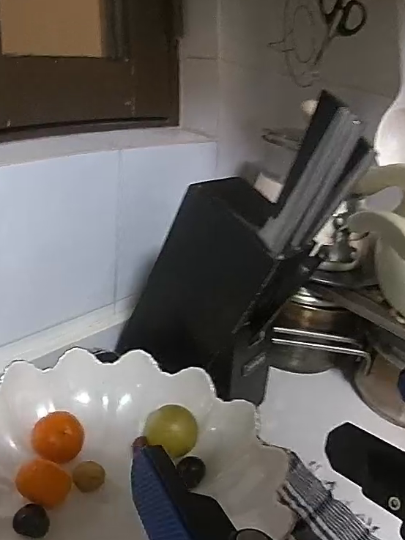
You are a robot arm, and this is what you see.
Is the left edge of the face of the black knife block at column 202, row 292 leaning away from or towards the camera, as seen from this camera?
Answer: away
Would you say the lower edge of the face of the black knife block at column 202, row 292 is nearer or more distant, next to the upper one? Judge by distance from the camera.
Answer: more distant
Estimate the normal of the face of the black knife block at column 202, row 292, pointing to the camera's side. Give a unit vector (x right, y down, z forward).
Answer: (-0.61, 0.22, -0.76)
